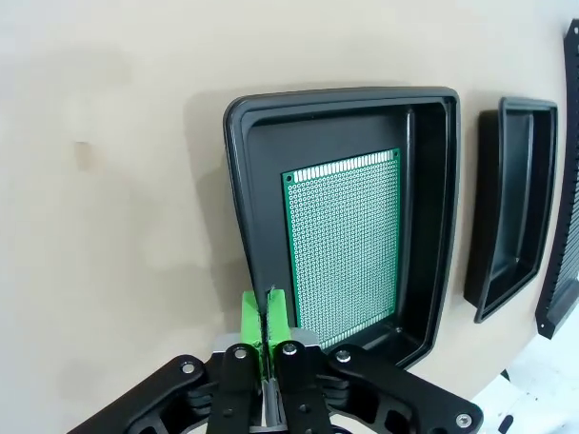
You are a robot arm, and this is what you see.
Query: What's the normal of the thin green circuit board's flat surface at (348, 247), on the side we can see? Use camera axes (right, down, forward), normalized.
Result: (0.48, 0.28, -0.83)
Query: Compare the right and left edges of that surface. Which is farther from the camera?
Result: the right edge
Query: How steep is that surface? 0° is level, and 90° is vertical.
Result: 2°
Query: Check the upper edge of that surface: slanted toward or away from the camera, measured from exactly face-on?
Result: toward the camera
